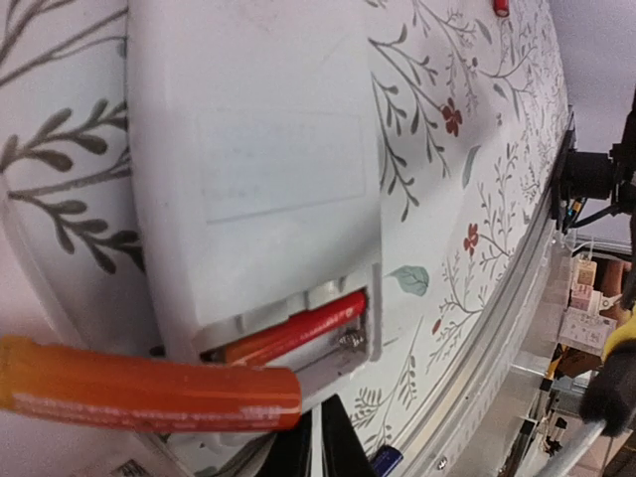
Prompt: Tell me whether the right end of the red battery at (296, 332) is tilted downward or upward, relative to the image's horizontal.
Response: upward

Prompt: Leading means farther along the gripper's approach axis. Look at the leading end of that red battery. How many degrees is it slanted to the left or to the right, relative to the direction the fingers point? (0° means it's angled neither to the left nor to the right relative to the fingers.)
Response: to the right by 50 degrees

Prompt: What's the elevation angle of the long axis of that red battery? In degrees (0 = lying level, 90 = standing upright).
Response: 1 degree

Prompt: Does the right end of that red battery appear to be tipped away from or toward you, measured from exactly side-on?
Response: away from me

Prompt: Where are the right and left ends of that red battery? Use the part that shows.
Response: (369, 298) and (222, 364)

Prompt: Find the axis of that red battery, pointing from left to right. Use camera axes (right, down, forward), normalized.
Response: (0.76, -0.21, 0.61)

